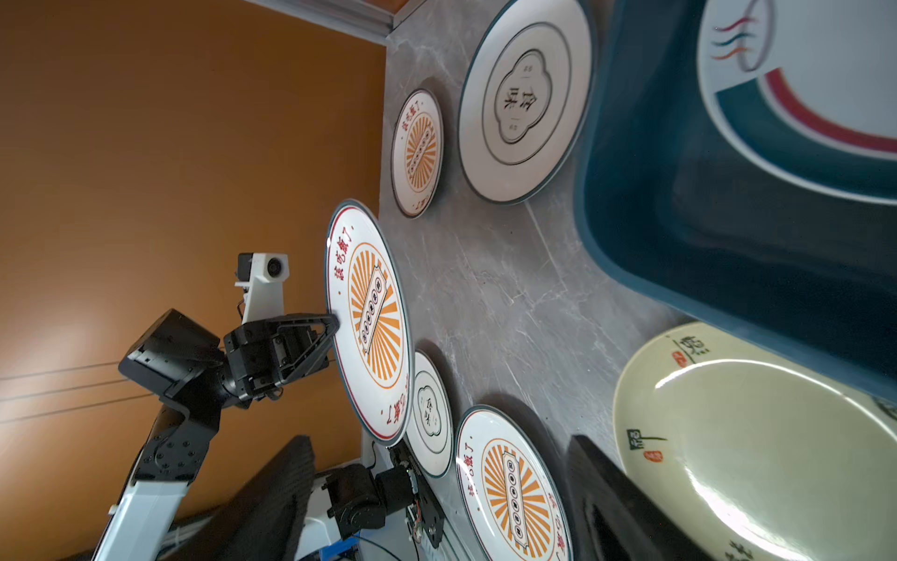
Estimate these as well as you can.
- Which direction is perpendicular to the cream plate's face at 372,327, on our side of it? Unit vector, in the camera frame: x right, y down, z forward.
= [-0.79, 0.13, -0.60]
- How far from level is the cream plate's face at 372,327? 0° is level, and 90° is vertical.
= 6°
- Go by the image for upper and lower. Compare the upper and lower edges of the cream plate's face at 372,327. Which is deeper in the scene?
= Lower
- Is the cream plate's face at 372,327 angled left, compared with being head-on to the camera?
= Yes
